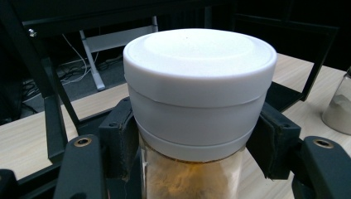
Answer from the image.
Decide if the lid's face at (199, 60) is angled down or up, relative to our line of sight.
up
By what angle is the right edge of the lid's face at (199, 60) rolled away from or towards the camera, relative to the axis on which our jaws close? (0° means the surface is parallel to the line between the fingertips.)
0 degrees
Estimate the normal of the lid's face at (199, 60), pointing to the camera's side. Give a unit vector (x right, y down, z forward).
[-0.01, -0.80, -0.59]
